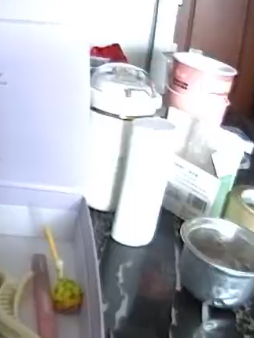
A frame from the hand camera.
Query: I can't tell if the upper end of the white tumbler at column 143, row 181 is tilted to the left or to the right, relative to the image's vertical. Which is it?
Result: right
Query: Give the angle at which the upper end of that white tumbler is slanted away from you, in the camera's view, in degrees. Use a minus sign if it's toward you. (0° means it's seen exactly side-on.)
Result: -25
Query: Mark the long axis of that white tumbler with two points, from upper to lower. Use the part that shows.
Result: column 156, row 117 and column 129, row 246
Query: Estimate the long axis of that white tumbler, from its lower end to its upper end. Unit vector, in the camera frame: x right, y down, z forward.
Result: (0.18, -0.90, -0.40)
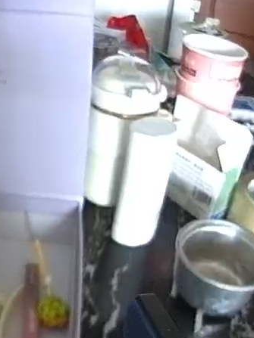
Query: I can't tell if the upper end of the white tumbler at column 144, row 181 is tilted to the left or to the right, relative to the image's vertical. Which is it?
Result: right
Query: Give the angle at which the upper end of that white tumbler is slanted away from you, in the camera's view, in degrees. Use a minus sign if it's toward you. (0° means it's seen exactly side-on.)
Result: -31
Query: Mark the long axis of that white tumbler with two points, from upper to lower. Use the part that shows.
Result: column 155, row 115 and column 130, row 247
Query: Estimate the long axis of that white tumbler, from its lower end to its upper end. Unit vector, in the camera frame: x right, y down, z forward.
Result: (0.14, -0.86, -0.49)
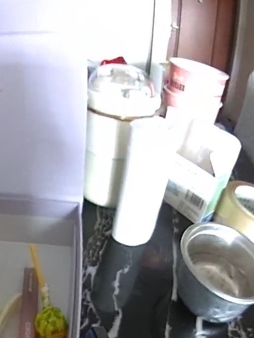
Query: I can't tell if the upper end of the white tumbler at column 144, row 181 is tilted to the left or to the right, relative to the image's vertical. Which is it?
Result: right
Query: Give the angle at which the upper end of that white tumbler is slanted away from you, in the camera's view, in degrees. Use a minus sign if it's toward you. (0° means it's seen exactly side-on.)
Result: -31
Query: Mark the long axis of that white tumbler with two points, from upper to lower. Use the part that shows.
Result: column 156, row 116 and column 128, row 246
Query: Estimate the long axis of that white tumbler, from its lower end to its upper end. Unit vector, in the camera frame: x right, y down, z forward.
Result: (0.16, -0.87, -0.47)
